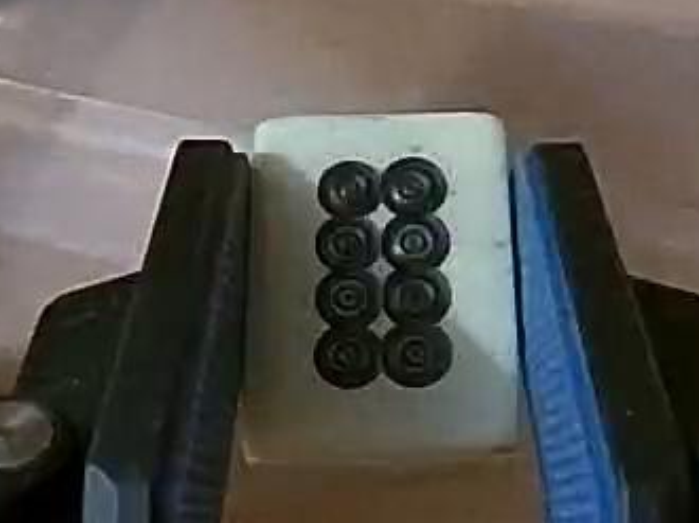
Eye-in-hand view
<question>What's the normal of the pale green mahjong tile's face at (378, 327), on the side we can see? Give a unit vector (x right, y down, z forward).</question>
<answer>x=-0.01, y=-0.32, z=-0.95</answer>
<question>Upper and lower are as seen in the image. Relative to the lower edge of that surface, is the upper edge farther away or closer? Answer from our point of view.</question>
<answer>farther away</answer>
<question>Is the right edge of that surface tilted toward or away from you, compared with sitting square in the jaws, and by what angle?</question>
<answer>0 degrees</answer>
